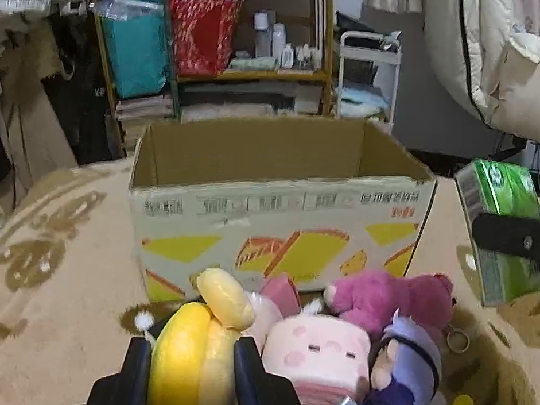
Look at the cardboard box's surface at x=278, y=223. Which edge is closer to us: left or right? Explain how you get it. Normal (right, down, forward): [0.21, 0.55, -0.81]
Result: the left edge
